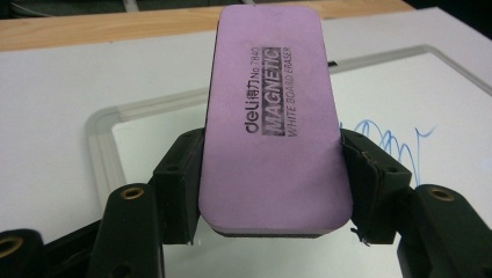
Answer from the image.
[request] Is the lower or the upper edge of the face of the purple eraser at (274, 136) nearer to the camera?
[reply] lower
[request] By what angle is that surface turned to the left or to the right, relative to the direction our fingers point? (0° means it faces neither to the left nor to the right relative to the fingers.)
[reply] right by 1°
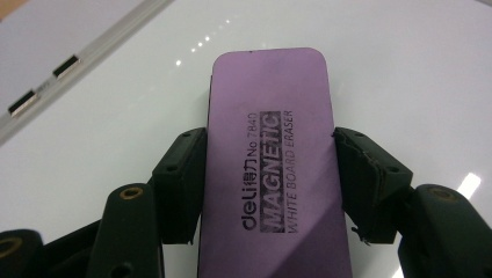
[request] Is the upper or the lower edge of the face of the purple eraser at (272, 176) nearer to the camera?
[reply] lower
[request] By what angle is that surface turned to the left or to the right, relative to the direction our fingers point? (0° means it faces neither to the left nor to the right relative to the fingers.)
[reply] left by 5°
